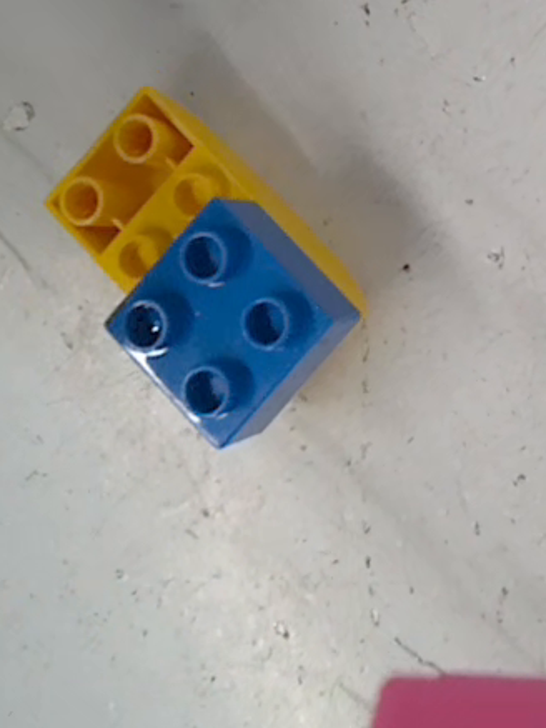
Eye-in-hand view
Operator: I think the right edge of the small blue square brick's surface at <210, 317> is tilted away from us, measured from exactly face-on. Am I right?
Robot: Nope.
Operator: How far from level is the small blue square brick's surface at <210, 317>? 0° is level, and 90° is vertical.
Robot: 1°.
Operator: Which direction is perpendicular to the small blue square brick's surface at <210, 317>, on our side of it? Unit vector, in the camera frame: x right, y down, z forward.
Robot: x=-0.31, y=0.07, z=-0.95
